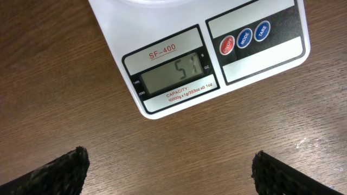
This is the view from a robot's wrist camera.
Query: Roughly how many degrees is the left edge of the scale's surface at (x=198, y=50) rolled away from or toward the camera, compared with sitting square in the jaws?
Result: 1° away from the camera
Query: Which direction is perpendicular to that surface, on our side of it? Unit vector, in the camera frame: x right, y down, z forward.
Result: x=-0.01, y=0.27, z=-0.96
